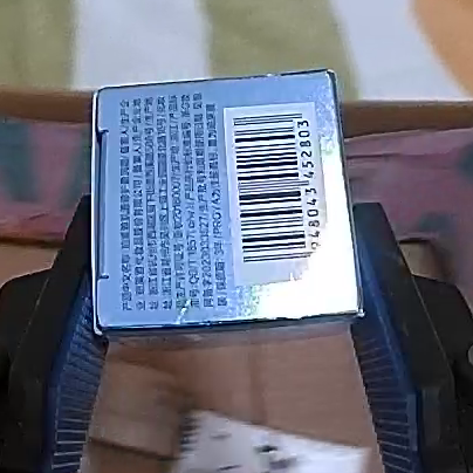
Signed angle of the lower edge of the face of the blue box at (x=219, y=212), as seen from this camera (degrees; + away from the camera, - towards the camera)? -16
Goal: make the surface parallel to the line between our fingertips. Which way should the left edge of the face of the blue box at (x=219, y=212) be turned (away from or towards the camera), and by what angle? Turn it 1° towards the camera.
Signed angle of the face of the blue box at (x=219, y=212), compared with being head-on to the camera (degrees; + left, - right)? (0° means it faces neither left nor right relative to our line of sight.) 2
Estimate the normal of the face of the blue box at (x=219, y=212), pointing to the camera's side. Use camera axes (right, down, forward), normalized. x=0.00, y=-0.24, z=-0.97
